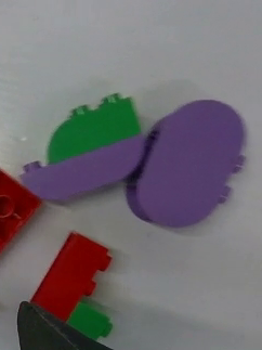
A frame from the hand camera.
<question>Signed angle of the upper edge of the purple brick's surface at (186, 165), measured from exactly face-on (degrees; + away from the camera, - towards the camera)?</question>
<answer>3</answer>
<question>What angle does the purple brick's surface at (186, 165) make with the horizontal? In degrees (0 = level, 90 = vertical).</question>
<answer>0°</answer>
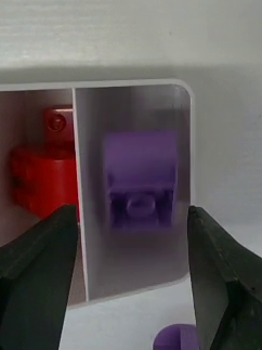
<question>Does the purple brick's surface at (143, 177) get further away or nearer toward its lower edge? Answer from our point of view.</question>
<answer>further away</answer>
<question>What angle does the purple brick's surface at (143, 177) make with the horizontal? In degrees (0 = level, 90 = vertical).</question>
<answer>11°</answer>
